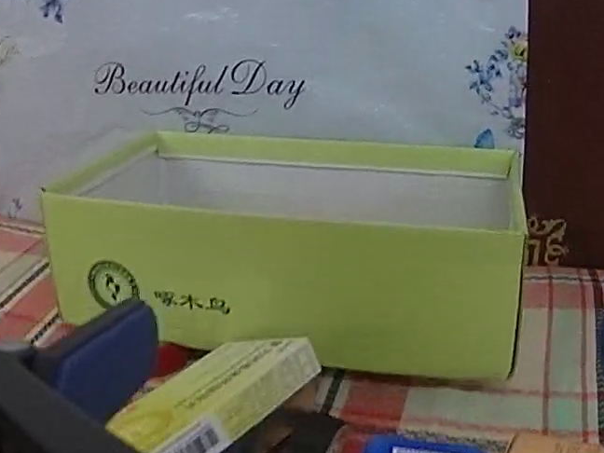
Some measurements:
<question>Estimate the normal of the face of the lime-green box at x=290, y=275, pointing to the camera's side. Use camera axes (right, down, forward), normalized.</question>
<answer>(-0.27, 0.40, -0.88)</answer>
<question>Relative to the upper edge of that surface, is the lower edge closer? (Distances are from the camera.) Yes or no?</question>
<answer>No</answer>
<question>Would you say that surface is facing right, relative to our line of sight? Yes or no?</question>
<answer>No</answer>
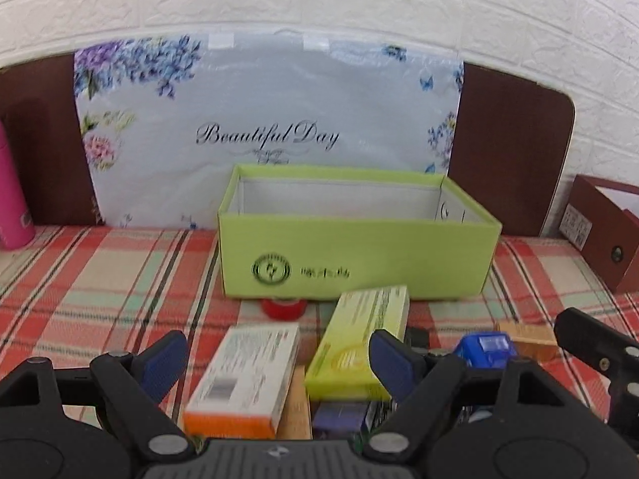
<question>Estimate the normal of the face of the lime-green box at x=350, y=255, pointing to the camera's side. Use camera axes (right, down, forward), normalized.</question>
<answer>(0.09, 0.50, -0.86)</answer>
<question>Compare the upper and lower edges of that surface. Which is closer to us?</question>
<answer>Upper</answer>
